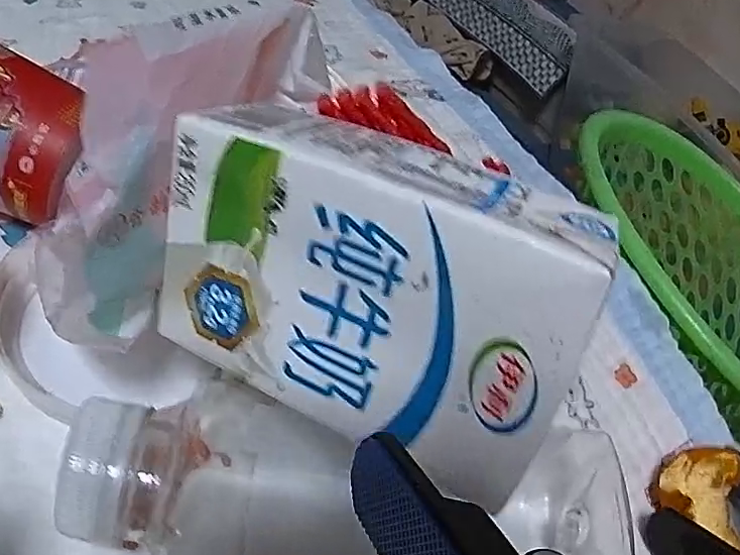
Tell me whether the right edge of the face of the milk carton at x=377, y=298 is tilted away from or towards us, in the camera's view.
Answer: towards
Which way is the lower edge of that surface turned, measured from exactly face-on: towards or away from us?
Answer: away
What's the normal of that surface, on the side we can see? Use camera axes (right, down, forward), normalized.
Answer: x=-0.41, y=0.31, z=-0.86
